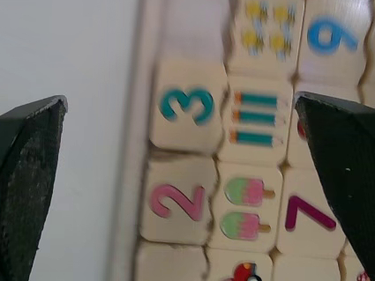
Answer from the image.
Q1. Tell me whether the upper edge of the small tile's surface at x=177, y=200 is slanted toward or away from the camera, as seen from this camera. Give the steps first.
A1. Normal (right, down, forward): x=0.13, y=0.20, z=-0.97
Result: toward

